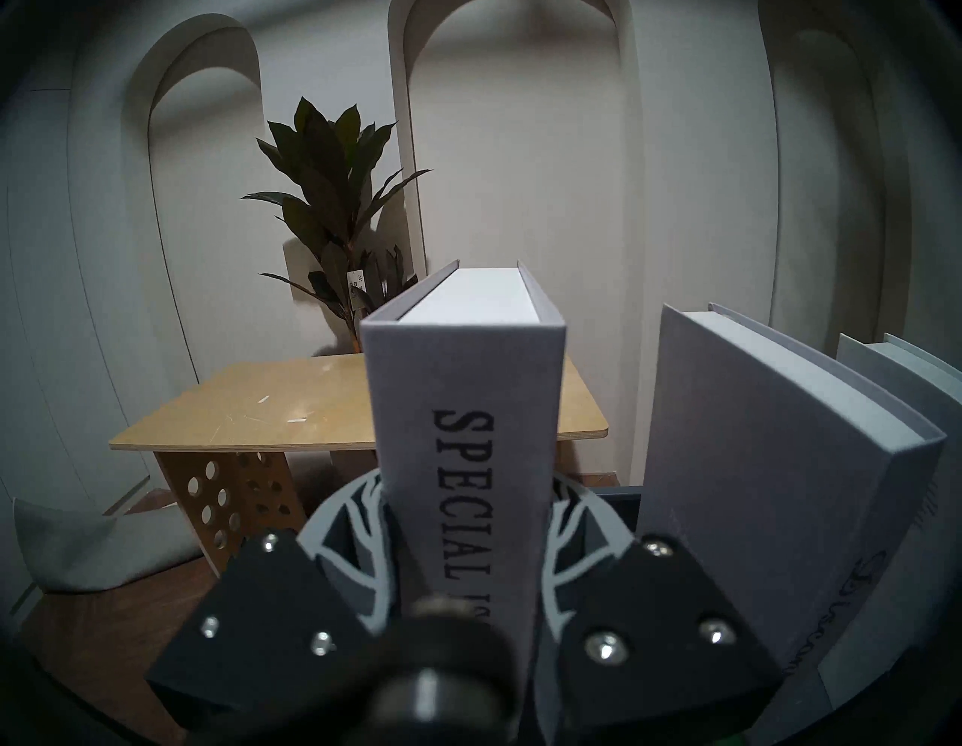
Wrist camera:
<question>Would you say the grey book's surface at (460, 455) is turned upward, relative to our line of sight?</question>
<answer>no</answer>
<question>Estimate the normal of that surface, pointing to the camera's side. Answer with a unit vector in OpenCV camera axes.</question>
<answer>(-0.05, 0.36, -0.93)</answer>
